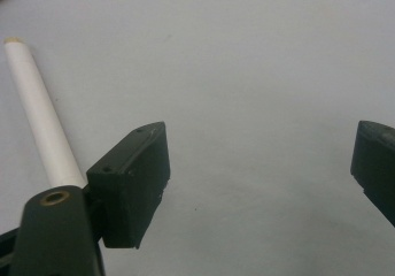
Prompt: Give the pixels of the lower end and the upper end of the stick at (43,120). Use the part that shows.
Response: (70,191) and (11,38)

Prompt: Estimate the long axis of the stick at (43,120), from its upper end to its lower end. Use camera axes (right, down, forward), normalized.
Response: [0.51, 0.69, -0.51]

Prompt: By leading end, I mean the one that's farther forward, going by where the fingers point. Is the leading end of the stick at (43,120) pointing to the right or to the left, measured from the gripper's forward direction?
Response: Left

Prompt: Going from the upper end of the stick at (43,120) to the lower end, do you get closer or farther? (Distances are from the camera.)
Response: Closer

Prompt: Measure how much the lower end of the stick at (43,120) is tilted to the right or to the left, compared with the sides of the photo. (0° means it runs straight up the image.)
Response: Right by 21 degrees

